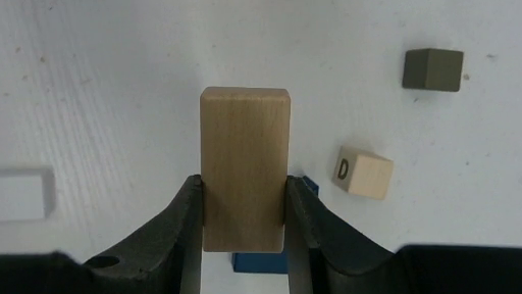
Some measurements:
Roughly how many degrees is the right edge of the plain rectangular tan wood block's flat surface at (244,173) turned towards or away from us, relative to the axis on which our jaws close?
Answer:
away from us by 2 degrees
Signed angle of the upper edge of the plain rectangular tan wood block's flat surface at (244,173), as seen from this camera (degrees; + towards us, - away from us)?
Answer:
20
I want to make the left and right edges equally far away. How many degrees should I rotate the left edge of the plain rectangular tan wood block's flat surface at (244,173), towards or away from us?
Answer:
0 degrees
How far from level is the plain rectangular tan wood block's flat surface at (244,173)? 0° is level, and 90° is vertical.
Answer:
9 degrees
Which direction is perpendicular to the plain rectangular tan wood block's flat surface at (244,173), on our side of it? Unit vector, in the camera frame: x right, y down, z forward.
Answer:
(0.05, 0.28, -0.96)
